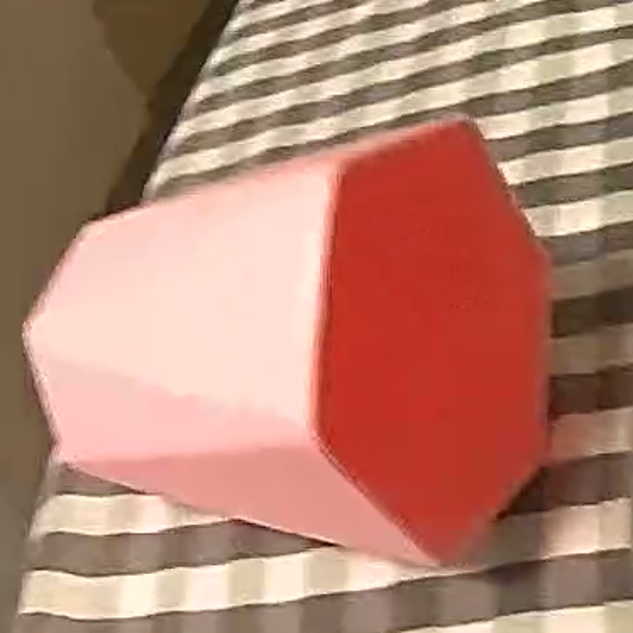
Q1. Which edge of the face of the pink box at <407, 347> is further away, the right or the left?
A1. right

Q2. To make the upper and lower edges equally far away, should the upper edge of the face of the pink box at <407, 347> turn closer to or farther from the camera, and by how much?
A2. turn it closer to the camera by 2 degrees

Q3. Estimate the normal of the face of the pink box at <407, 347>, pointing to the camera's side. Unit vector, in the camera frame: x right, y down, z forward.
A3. (0.69, -0.04, -0.72)

